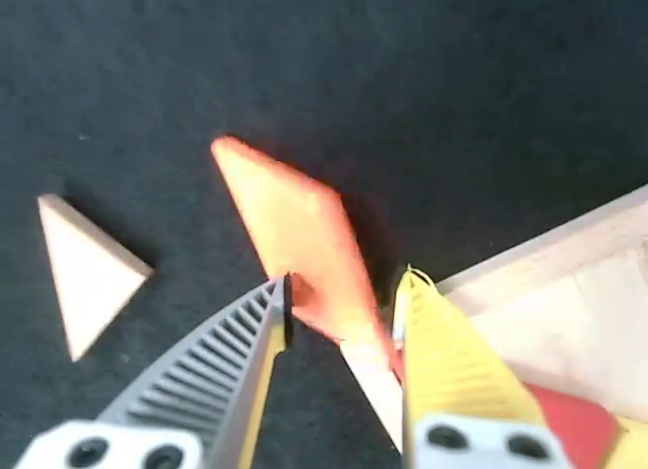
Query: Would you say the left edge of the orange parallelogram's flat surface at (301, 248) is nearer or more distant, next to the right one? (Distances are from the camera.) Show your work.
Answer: Normal (right, down, forward): [-0.25, 0.40, -0.88]
Result: More distant.
